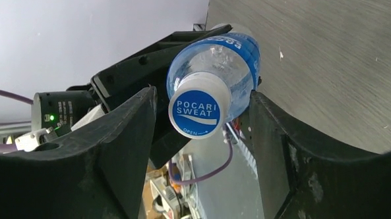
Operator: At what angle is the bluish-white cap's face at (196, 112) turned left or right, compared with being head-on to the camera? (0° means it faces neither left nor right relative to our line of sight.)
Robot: Left by 13°.
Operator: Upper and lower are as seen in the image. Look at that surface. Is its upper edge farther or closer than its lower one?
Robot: Closer.
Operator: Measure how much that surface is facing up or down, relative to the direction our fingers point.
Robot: Up by 41°.
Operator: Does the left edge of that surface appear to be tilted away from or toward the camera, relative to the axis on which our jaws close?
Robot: Away.
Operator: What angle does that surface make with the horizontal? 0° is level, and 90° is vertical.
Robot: 58°.
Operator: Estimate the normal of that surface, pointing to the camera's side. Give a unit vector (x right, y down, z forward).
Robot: [-0.22, 0.32, -0.92]
